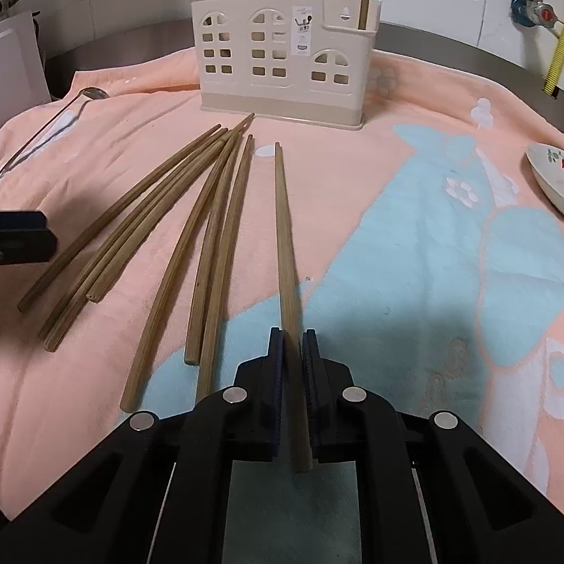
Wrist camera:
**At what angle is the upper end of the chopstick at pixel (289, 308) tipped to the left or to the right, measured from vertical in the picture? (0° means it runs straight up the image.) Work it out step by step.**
Ends: upper (277, 142); lower (302, 471)
Result: left by 4 deg

